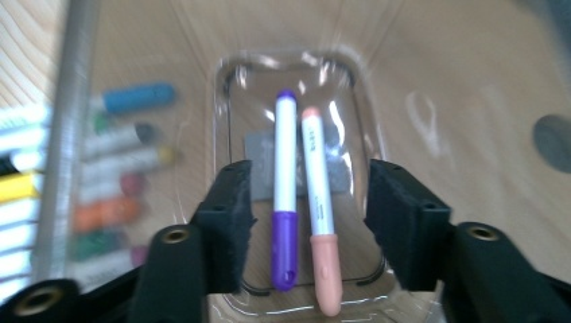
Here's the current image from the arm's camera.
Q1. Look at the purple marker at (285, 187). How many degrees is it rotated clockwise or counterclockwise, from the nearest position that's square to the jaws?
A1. 0 degrees

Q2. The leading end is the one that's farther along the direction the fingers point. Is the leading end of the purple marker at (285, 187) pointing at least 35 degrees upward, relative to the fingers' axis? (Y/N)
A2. Y

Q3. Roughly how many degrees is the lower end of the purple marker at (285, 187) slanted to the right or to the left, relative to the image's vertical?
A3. 0 degrees

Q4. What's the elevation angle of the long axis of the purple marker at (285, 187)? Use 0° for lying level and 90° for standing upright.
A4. 4 degrees

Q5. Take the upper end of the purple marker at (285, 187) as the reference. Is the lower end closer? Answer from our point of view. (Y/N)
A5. Y

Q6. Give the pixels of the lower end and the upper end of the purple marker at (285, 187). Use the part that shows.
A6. (284, 290) and (285, 90)

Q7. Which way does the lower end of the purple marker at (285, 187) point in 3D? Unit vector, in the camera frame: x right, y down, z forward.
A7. x=0.00, y=0.94, z=-0.35

